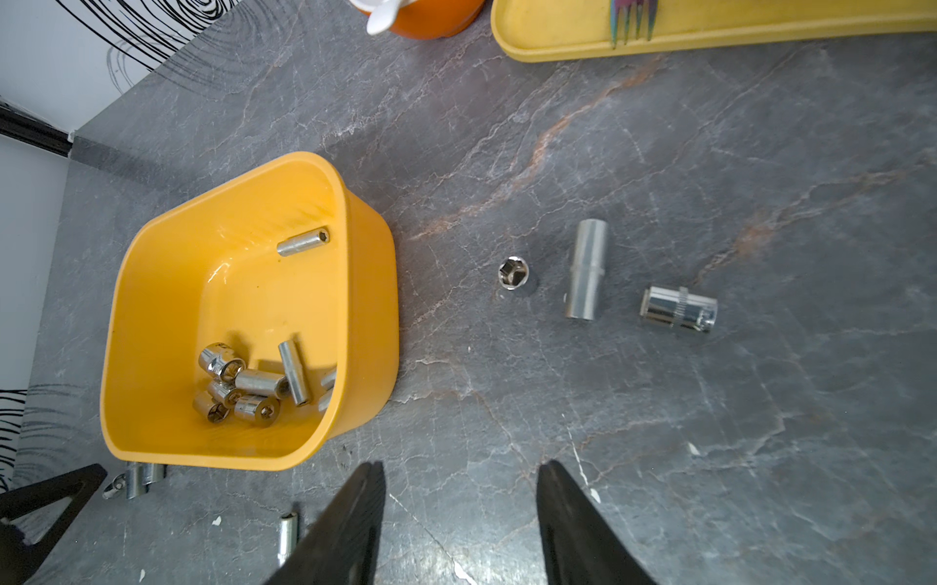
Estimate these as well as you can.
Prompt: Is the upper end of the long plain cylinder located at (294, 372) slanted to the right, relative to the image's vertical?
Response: no

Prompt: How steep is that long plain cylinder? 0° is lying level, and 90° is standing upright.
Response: 1 degree

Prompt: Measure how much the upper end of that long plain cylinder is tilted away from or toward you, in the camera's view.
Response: 21 degrees away from me

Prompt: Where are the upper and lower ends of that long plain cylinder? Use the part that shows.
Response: (286, 340) and (303, 404)

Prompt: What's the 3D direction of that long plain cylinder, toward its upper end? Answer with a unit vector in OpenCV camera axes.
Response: (-0.45, -0.82, 0.36)

